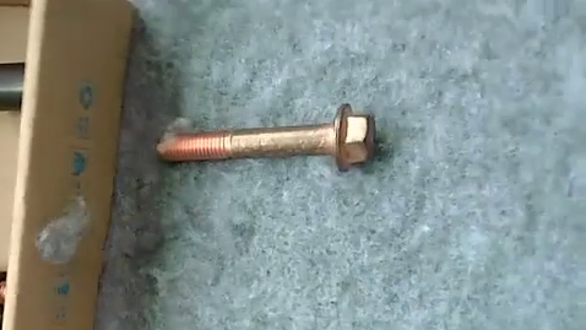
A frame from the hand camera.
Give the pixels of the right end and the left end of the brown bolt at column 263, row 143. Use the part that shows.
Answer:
column 375, row 137 and column 157, row 149
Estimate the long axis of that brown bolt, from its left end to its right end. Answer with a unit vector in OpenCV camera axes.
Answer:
[0.94, -0.01, -0.34]
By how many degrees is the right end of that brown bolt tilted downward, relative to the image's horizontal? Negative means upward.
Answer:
-3
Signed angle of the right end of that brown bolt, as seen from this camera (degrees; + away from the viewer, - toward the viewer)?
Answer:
-24
